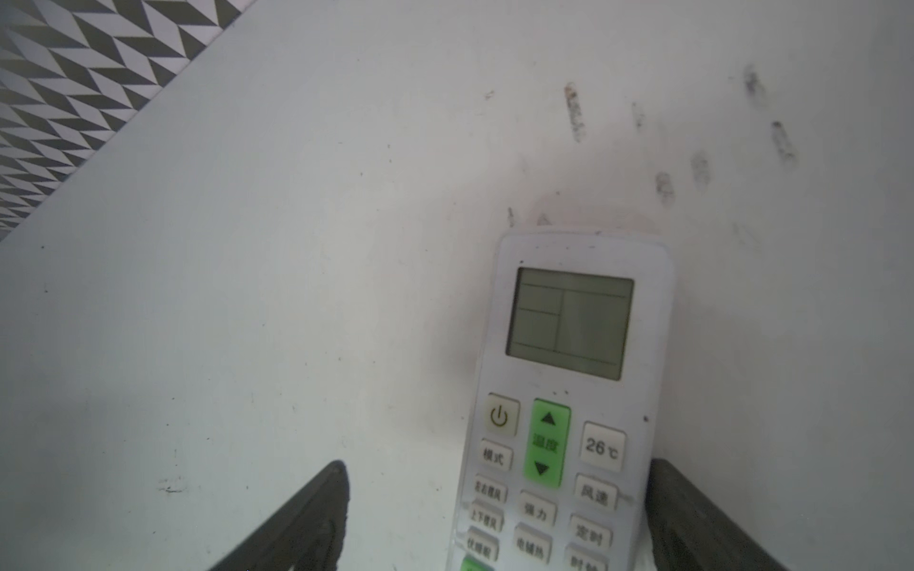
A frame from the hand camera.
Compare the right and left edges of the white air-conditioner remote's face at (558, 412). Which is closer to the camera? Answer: right
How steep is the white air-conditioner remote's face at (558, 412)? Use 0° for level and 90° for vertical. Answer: 1°
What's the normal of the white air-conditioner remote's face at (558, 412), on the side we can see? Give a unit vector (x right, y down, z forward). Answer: [-0.50, -0.11, -0.86]
